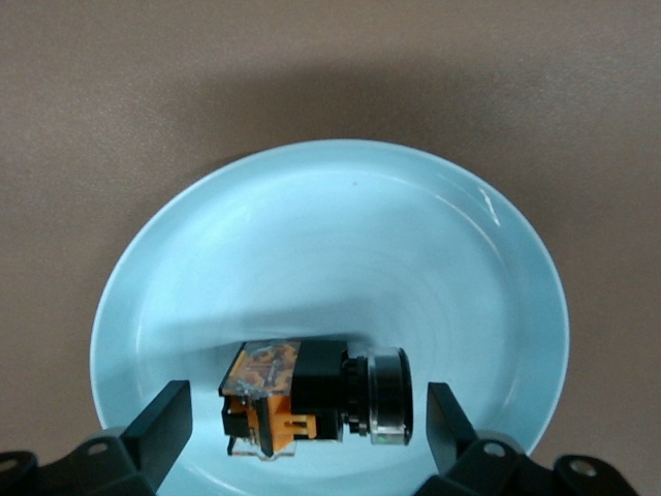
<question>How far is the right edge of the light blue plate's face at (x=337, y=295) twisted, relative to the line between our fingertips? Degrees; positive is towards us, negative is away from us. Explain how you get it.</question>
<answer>Normal (right, down, forward): x=0.05, y=0.29, z=-0.95
Line between the fingertips: x=1.00, y=-0.02, z=-0.01
Result: -3</answer>
